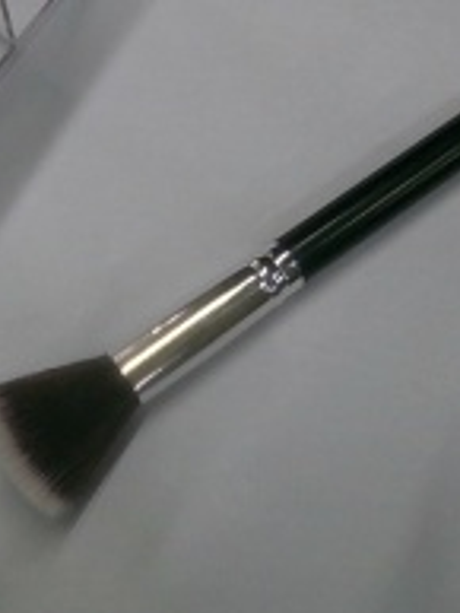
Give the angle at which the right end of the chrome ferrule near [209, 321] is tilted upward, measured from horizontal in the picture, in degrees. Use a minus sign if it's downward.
36
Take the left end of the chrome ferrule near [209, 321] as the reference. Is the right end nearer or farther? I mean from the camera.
Farther.
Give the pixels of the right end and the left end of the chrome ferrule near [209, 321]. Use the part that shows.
[294, 260] and [127, 380]
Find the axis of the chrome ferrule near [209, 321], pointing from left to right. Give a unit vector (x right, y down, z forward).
[0.78, -0.56, 0.29]
